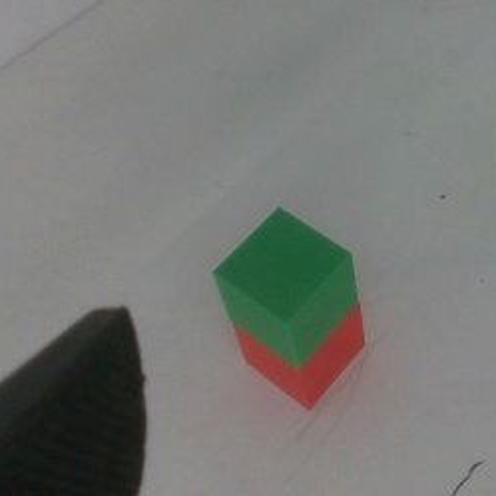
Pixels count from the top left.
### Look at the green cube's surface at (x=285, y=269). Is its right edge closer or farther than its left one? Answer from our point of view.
Closer

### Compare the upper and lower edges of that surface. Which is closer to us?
The lower edge

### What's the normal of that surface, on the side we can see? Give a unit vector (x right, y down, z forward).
x=-0.20, y=-0.51, z=-0.84

